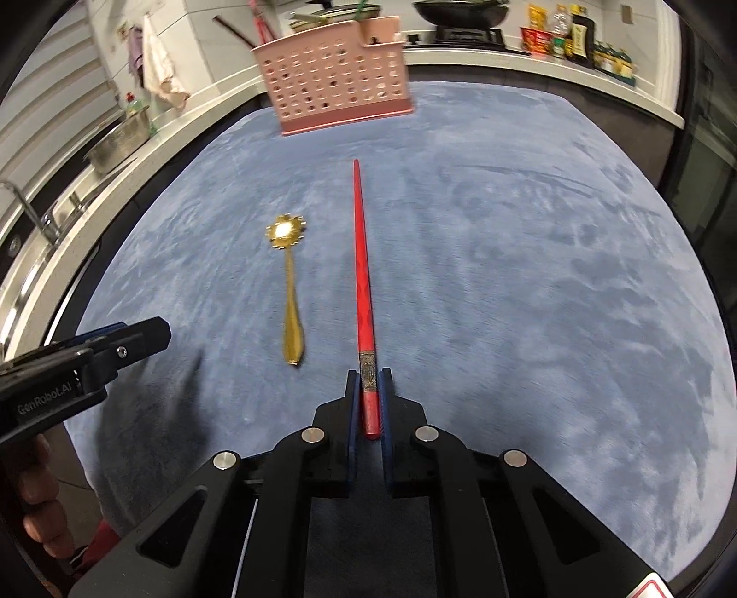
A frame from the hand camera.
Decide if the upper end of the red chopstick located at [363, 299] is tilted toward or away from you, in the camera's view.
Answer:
Away
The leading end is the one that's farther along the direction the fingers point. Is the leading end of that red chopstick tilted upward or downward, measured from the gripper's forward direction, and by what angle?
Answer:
40° up
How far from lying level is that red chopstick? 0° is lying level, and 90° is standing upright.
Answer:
1°
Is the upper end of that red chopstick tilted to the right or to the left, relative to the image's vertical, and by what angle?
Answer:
3° left
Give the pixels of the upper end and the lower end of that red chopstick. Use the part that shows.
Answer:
[355, 160] and [372, 439]
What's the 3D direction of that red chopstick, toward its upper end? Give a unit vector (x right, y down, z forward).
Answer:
(-0.06, -0.80, 0.60)
